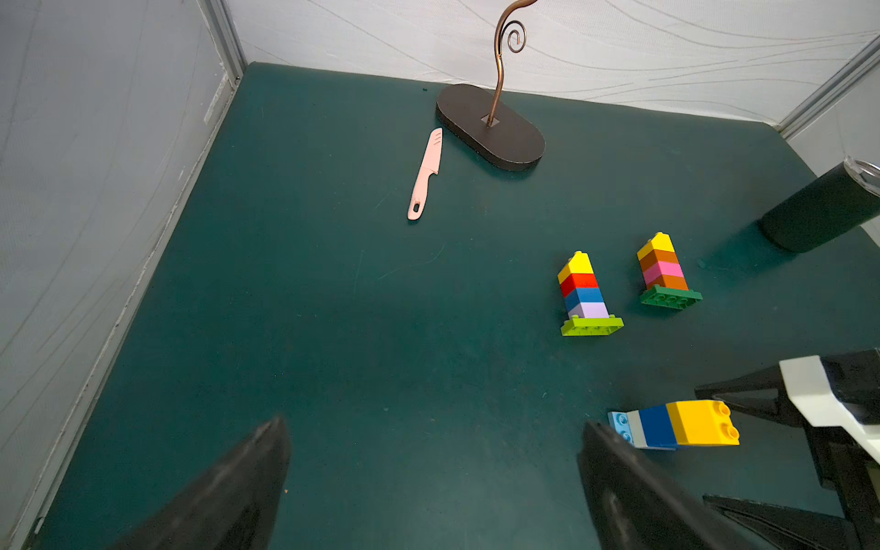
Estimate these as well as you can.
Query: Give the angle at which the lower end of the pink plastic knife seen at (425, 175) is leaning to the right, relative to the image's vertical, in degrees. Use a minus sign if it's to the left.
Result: -17
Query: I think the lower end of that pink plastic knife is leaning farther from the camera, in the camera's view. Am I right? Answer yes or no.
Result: No.
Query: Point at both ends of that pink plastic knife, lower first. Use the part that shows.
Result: (411, 220) and (440, 127)
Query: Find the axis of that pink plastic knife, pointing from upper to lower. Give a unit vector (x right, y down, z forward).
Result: (-0.20, 0.84, -0.50)
